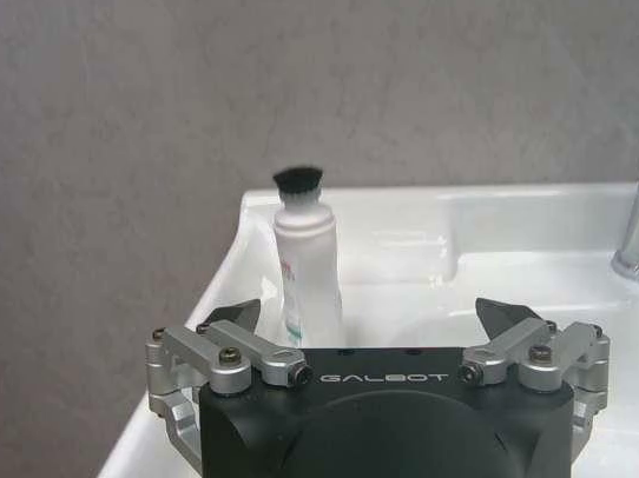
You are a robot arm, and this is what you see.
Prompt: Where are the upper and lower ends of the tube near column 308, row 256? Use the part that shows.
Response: column 298, row 166 and column 319, row 348

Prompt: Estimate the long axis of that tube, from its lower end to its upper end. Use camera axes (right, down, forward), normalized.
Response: [-0.10, -0.94, -0.34]

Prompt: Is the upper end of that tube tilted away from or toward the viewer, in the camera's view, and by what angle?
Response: 22 degrees toward the viewer

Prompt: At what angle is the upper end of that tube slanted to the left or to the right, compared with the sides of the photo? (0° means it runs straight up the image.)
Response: 7 degrees to the left

